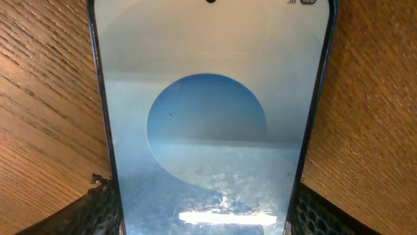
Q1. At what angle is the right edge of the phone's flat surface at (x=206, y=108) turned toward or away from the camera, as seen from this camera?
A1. 0°

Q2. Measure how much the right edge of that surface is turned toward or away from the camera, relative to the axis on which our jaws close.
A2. 1° away from the camera

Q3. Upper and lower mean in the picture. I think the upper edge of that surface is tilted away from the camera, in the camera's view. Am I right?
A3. no

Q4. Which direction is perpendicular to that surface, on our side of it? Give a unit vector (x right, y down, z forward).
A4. x=0.01, y=0.40, z=-0.91

